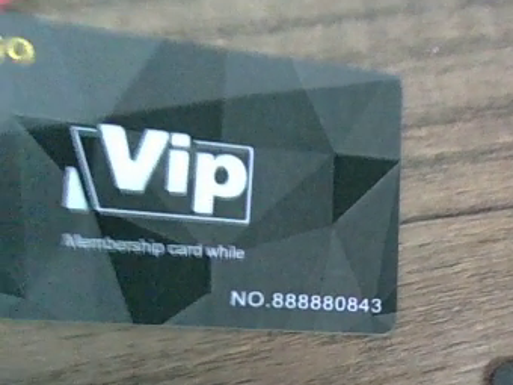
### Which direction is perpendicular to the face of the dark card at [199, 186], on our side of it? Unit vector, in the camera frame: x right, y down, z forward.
x=-0.09, y=-0.35, z=-0.93

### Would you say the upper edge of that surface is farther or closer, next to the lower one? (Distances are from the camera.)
farther

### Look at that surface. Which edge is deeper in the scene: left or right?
left

